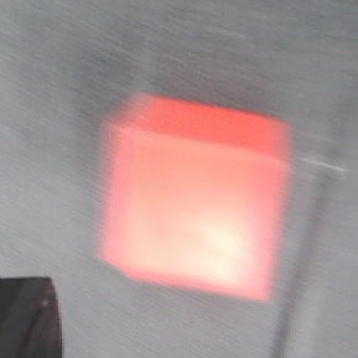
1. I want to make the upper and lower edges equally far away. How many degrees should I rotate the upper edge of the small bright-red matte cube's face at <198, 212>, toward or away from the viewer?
turn it away from the viewer by 23 degrees
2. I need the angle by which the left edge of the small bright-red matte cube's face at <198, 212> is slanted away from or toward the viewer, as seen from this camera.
away from the viewer by 8 degrees
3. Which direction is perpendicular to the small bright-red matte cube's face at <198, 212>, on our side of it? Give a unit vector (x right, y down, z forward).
x=-0.15, y=0.33, z=-0.93
